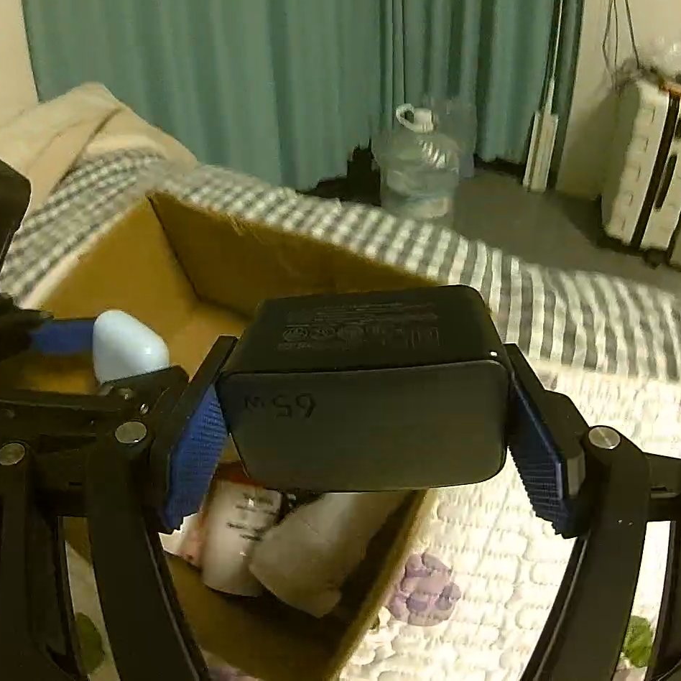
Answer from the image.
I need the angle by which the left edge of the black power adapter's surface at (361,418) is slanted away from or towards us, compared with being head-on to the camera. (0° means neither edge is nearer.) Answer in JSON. {"direction": "away", "degrees": 5}
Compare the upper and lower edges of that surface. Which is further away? Lower.
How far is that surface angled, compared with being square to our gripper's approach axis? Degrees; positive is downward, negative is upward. 1
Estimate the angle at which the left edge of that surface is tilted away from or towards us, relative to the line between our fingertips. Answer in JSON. {"direction": "away", "degrees": 4}
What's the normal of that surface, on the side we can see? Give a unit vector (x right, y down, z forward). (-0.12, 0.50, -0.86)
